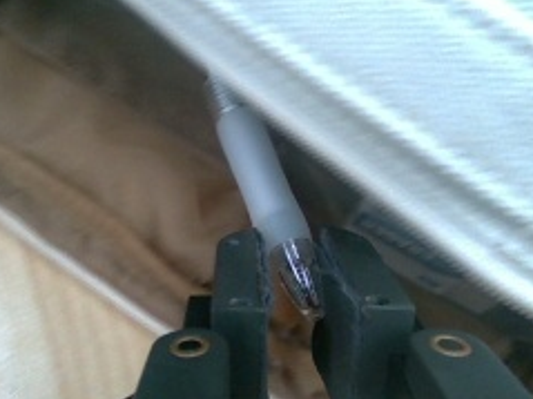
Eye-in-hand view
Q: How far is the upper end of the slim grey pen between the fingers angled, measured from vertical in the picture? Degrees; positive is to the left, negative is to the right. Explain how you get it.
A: Ends: upper column 215, row 76; lower column 318, row 317
Result: 23
